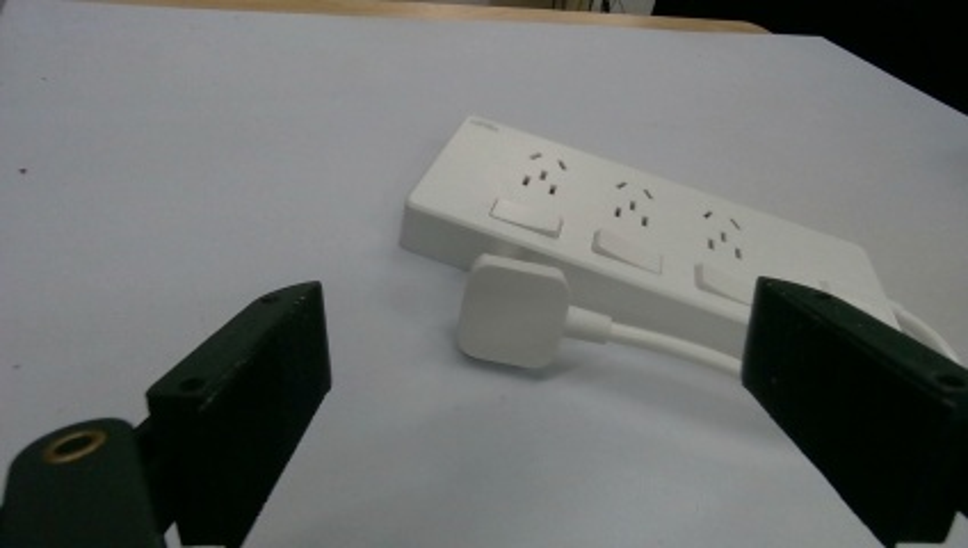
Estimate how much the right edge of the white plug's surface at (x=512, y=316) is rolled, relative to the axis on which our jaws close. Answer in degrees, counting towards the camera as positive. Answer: 1
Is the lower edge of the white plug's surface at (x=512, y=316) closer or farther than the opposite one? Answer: Farther
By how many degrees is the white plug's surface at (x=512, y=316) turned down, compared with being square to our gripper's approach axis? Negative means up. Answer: 1
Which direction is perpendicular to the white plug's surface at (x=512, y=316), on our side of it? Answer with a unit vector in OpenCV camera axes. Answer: x=-0.02, y=0.32, z=-0.95
